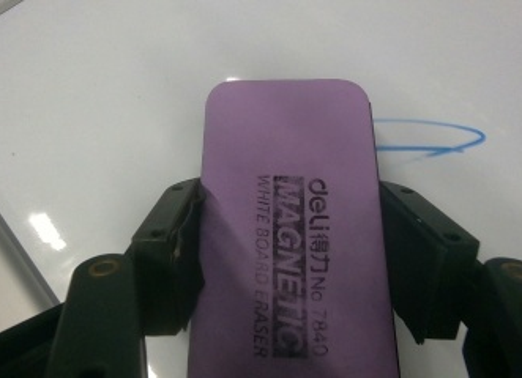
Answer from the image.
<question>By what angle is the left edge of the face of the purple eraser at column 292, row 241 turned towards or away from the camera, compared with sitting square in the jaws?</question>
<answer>4 deg away</answer>
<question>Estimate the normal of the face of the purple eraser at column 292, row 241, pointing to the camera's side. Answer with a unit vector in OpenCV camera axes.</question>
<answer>x=-0.04, y=-0.28, z=-0.96</answer>
